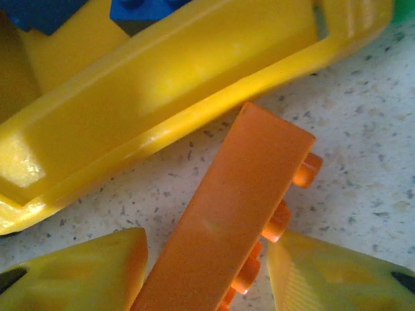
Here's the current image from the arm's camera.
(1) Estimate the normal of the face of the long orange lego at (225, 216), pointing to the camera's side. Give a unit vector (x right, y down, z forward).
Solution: [-0.14, -0.01, -0.99]
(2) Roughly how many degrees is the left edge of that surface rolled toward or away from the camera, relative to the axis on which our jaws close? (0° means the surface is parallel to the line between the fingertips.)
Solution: away from the camera by 8°
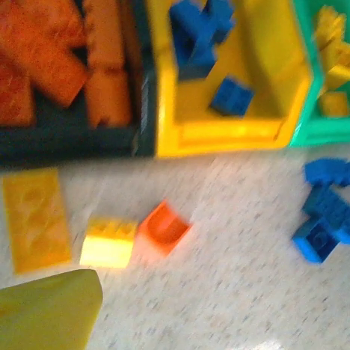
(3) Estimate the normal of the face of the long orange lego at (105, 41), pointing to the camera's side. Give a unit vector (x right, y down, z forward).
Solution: [0.17, -0.25, -0.95]
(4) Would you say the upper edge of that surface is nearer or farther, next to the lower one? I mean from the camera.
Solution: farther
